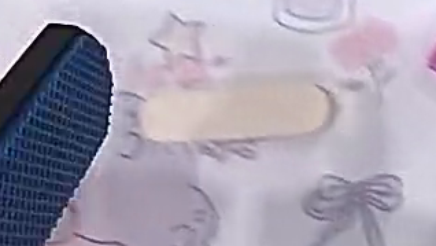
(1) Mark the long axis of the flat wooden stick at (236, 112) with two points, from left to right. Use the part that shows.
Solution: (139, 119) and (334, 102)
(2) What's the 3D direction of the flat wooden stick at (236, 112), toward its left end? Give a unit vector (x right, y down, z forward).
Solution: (-0.97, 0.10, 0.21)
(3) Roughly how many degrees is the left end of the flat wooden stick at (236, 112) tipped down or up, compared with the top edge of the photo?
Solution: 5° down
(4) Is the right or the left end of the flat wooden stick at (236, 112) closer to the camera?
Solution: The right end
